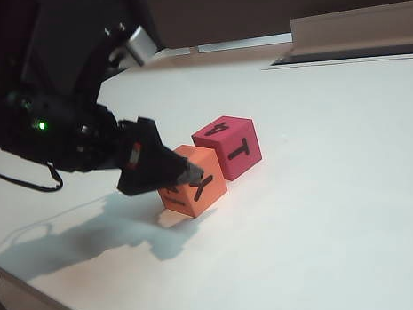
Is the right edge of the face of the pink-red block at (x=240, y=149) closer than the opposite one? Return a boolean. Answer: False
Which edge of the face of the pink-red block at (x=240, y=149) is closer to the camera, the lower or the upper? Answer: The upper edge
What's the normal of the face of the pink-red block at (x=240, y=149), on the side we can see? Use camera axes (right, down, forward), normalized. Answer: x=0.63, y=0.12, z=-0.77
